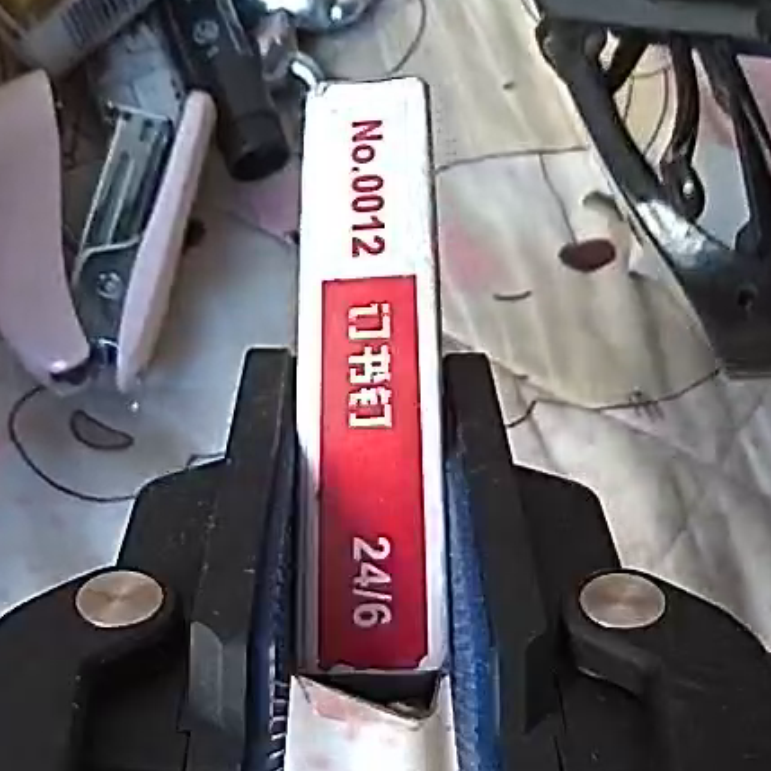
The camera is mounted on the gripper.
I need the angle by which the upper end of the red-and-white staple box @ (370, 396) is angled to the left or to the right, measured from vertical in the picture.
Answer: 0°
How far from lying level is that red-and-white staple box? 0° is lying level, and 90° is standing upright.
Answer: 3°
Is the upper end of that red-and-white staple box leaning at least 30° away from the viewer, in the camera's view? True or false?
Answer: False
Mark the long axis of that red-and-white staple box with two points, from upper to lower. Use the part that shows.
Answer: (371, 78) and (368, 712)
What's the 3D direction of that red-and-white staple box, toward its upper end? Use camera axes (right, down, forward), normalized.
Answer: (0.00, -0.95, 0.31)
